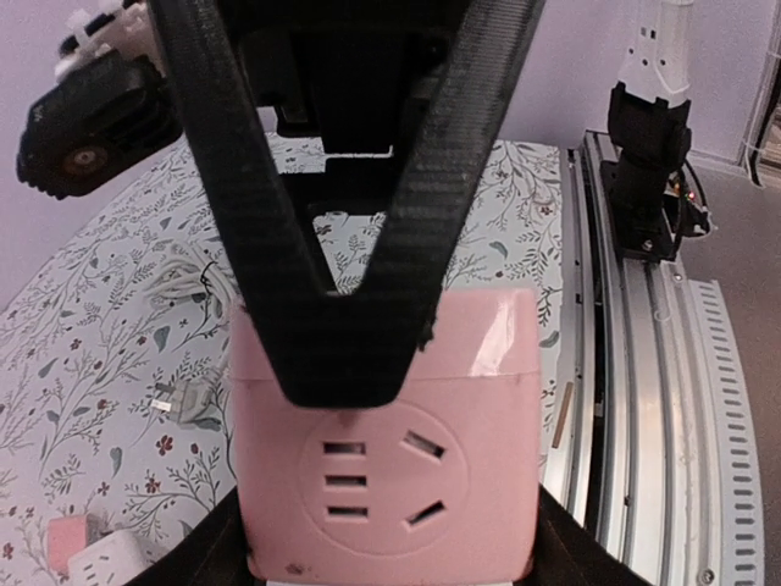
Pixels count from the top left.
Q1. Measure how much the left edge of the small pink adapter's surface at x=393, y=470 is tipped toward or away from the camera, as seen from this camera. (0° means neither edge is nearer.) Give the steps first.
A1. Normal (right, down, forward): [-0.02, -0.07, -1.00]
Result: 1 degree away from the camera

